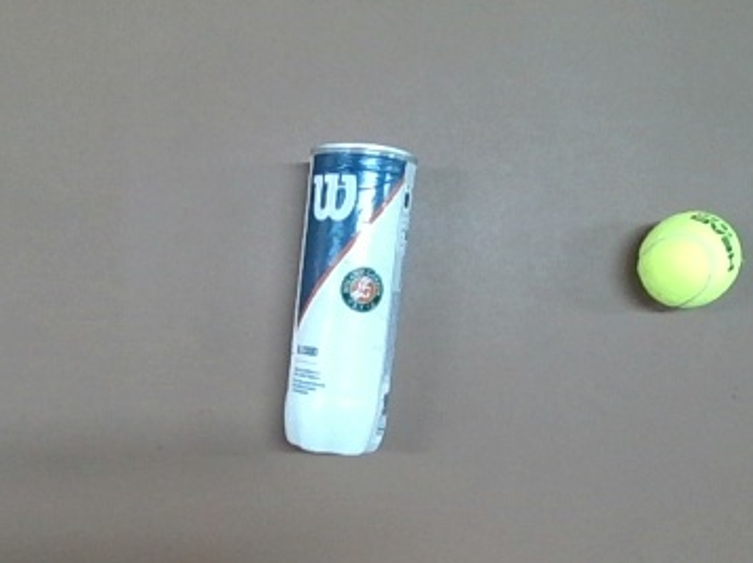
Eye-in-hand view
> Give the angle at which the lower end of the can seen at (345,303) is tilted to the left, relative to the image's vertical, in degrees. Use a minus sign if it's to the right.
6
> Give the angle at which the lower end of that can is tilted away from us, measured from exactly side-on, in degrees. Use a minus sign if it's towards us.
0
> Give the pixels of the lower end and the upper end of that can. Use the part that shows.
(329,453) and (363,143)
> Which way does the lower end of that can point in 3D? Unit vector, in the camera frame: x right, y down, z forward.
[-0.11, 0.99, -0.03]
